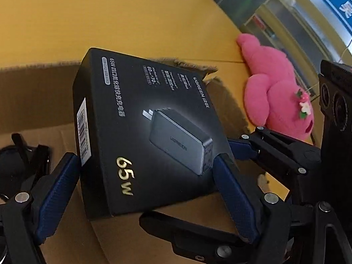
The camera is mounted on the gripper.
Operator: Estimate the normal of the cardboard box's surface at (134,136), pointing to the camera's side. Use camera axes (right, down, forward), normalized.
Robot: x=0.55, y=-0.37, z=-0.75
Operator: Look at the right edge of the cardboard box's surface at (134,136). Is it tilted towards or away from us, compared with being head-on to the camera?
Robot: Away from us
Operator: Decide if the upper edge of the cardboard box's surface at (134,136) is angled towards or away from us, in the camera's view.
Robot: Away from us
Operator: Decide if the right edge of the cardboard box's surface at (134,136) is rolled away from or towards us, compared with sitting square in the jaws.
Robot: Away from us
